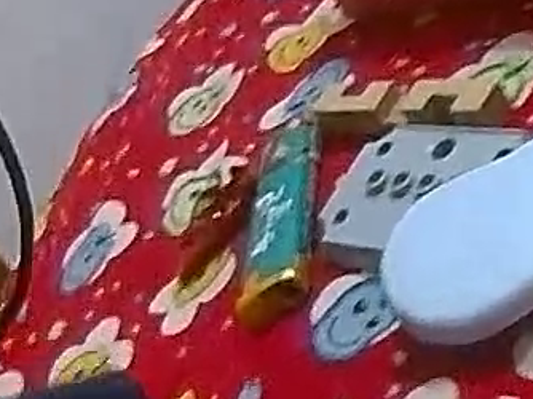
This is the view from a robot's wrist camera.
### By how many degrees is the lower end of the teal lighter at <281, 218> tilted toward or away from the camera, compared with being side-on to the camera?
Toward the camera by 49°

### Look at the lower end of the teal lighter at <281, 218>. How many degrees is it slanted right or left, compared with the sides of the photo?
Left by 10°

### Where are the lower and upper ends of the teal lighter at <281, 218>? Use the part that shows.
<265, 321> and <300, 115>

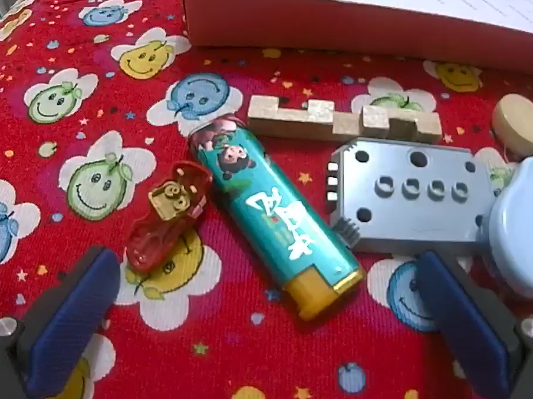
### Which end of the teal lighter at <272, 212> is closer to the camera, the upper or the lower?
The lower end

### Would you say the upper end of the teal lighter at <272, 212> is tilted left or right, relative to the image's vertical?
Left

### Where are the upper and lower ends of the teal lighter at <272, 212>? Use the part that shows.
<209, 121> and <336, 300>

